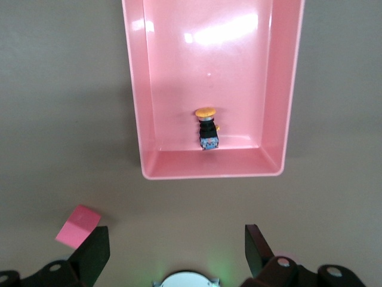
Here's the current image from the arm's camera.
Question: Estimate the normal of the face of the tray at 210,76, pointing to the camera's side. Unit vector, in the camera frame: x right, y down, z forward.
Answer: [-0.01, 0.37, -0.93]

